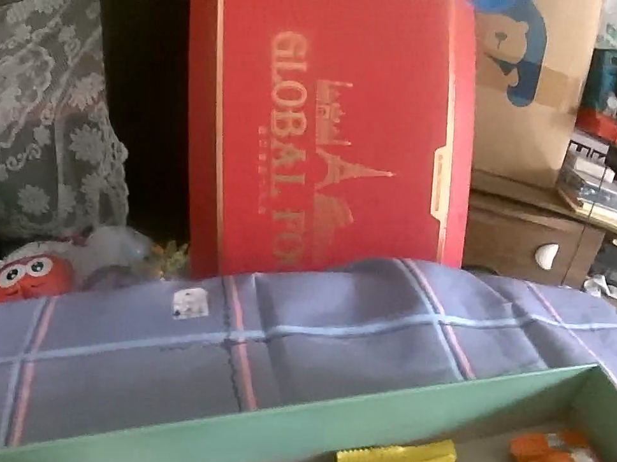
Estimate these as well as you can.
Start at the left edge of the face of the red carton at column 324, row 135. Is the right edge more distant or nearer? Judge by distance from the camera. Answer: more distant
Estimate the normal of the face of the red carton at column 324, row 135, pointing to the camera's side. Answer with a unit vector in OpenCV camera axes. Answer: x=0.13, y=0.17, z=-0.98
